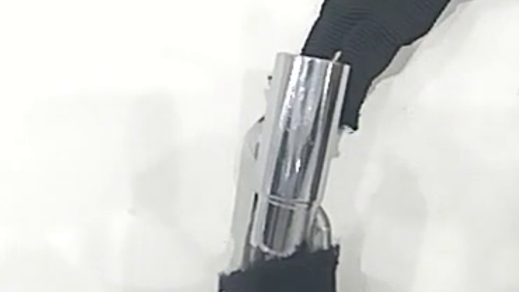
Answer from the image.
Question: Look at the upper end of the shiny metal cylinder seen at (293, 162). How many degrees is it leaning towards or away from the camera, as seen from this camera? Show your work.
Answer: Ends: upper (314, 55); lower (271, 270)
Axis, lower to upper (right, down, forward): x=0.20, y=-0.98, z=0.03
Result: 1 deg away from the camera

